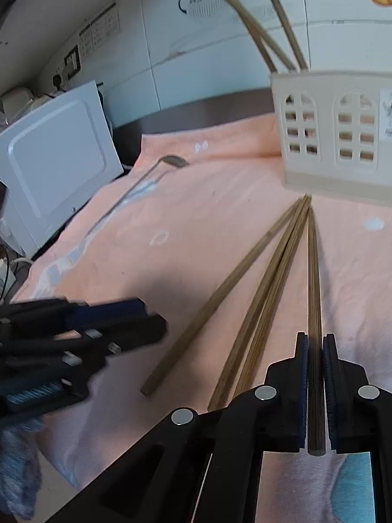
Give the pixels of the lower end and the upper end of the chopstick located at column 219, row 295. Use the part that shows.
column 145, row 395 and column 302, row 199
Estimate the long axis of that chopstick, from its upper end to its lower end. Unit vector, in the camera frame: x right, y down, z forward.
(-0.64, 0.65, -0.42)
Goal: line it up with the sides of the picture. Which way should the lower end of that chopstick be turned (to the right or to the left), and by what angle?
Turn it to the right by 39°
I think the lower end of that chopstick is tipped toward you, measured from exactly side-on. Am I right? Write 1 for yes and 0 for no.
1
